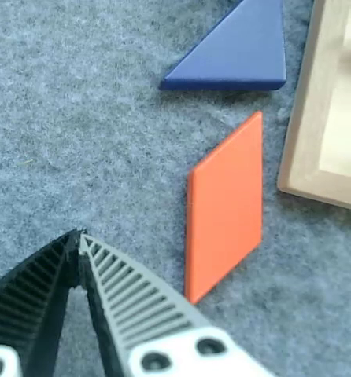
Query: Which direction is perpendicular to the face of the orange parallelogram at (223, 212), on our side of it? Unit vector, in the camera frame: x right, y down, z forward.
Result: (0.24, -0.07, -0.97)
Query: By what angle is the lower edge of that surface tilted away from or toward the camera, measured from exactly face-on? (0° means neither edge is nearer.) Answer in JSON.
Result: {"direction": "toward", "degrees": 1}
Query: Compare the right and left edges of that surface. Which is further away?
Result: Right
